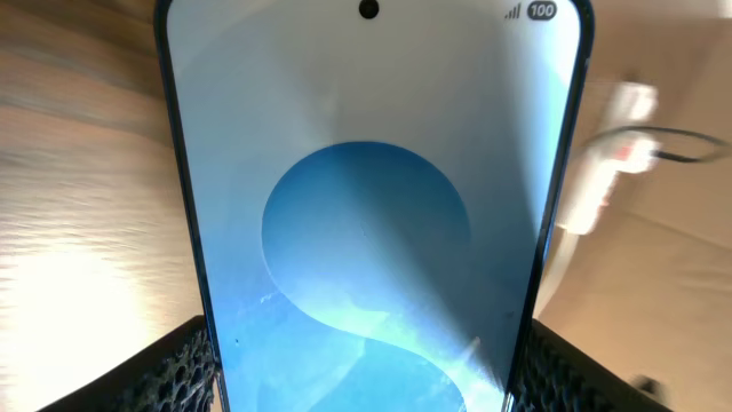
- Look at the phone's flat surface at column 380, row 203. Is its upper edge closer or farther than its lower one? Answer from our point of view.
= Closer.
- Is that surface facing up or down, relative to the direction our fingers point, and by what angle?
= 6 degrees up.
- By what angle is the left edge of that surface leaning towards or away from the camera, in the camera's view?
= 1 degree away.
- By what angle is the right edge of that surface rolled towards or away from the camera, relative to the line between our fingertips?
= 3 degrees towards.
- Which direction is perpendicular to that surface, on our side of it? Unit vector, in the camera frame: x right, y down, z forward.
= [-0.05, 0.34, -0.94]
